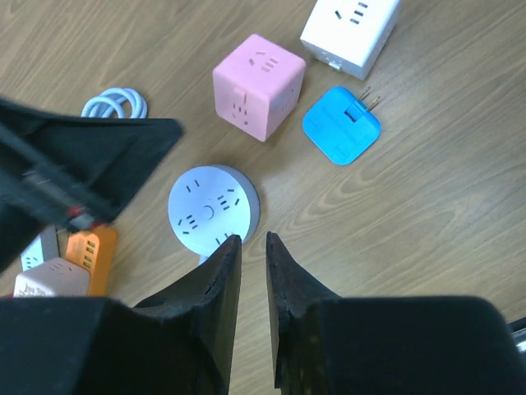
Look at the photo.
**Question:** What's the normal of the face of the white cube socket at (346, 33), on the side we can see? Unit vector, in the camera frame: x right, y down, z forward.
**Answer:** [-0.31, 0.11, -0.94]

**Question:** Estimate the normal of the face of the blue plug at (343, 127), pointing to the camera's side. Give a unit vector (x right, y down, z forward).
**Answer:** [-0.31, 0.13, -0.94]

